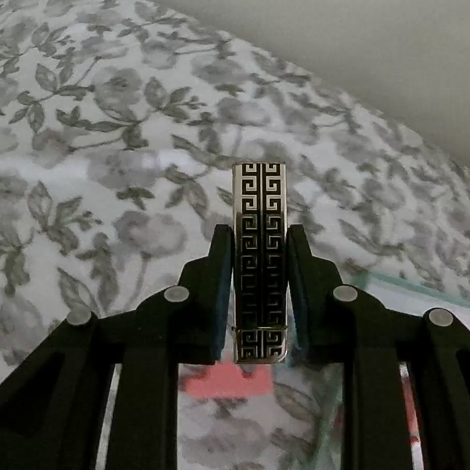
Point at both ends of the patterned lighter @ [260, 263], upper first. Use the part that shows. [260, 162] and [260, 363]
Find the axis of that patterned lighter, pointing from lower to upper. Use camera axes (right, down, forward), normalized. [0.01, -1.00, -0.02]
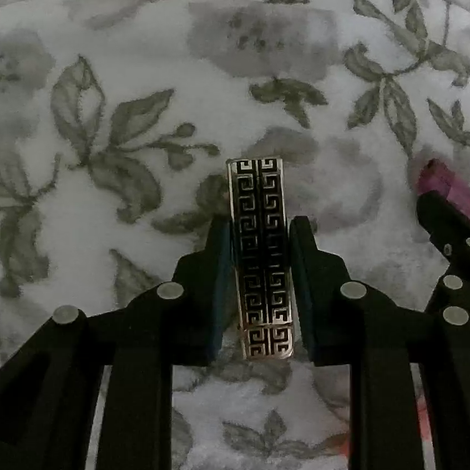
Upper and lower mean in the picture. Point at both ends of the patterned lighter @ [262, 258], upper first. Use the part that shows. [255, 157] and [270, 358]
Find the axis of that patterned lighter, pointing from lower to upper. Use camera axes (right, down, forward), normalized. [-0.07, -0.98, -0.16]
